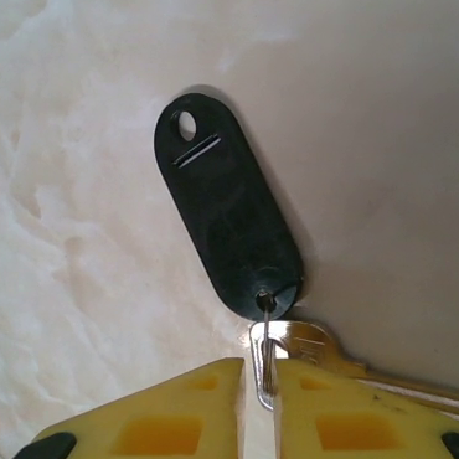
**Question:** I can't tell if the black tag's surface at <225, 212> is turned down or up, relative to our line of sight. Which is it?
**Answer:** Down.

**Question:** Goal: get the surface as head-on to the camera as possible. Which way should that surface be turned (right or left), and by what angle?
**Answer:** Turn it 36 degrees right.

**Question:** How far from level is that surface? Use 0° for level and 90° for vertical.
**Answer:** 2 degrees.

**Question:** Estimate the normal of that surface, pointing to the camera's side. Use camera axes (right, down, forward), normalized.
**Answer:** [-0.57, 0.22, -0.79]

